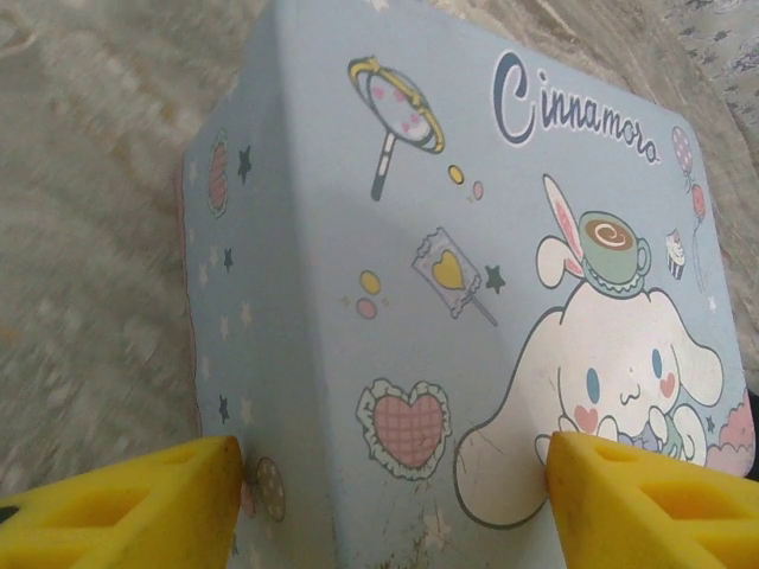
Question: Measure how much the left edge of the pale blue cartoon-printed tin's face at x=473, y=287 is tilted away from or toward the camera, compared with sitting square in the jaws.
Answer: Toward the camera by 35°.

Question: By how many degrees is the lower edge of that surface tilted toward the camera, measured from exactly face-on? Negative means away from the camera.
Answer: 12

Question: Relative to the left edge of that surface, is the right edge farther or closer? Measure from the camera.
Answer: Farther.

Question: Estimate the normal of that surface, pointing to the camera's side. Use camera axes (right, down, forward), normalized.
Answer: (0.55, -0.15, -0.82)

